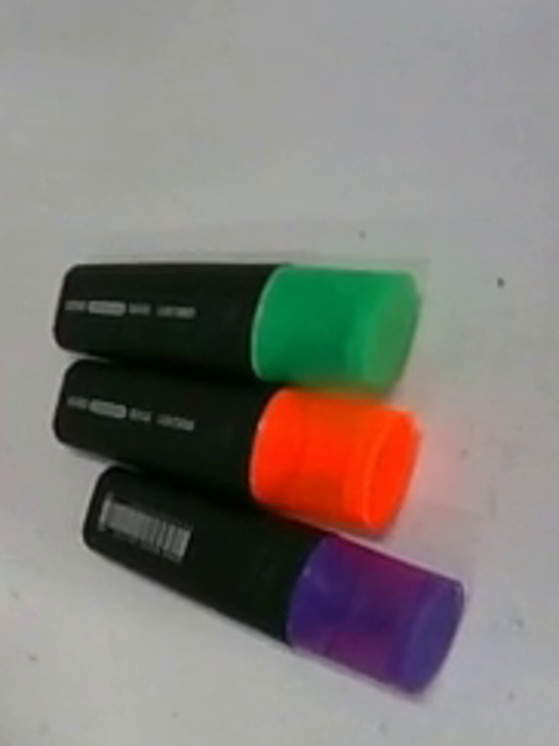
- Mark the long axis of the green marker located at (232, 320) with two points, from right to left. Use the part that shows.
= (415, 334) and (57, 308)
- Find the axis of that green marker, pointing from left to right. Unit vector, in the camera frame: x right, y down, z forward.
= [0.78, 0.10, -0.62]
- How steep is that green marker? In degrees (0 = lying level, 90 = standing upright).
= 2 degrees
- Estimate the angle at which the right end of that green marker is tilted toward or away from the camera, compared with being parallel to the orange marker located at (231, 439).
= 0 degrees
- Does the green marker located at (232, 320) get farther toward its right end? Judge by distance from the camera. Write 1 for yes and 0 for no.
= 0
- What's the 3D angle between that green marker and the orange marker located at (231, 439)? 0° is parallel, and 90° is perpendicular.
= 2 degrees
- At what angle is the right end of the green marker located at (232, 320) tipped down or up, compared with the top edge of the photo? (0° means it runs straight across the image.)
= 4 degrees down
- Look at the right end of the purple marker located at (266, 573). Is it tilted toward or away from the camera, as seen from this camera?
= toward the camera
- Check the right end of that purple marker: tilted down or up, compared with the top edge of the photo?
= down
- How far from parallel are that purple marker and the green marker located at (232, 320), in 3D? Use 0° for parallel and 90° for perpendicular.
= 6 degrees
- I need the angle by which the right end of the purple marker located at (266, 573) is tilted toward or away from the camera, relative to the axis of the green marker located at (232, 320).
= 0 degrees
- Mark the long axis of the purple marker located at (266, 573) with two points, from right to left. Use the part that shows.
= (449, 649) and (91, 500)
